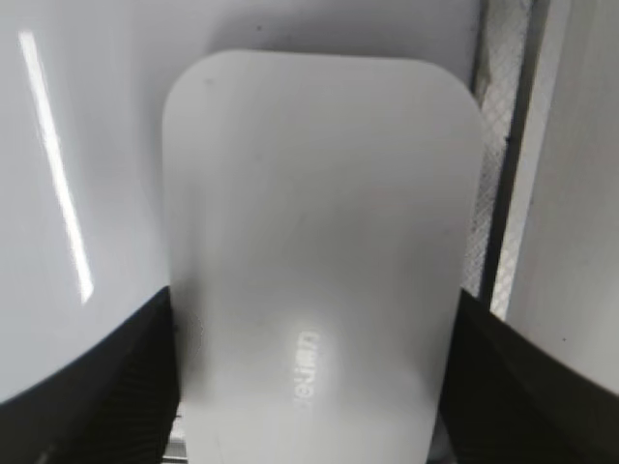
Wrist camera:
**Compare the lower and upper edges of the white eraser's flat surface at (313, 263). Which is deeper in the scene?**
Lower.

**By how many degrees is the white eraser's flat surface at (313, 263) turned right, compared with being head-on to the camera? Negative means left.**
-2

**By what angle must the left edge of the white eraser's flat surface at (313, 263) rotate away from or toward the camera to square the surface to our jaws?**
Turn it 4° toward the camera.

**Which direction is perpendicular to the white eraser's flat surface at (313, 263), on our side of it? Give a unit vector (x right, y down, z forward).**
(-0.04, 0.36, -0.93)

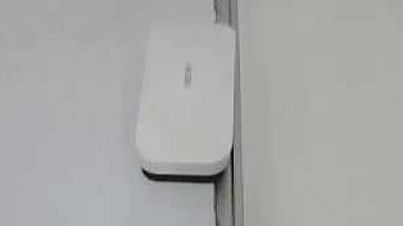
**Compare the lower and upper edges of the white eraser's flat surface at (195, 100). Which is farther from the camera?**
Upper.

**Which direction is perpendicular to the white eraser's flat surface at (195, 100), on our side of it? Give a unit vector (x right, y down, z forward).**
(-0.01, -0.71, -0.70)

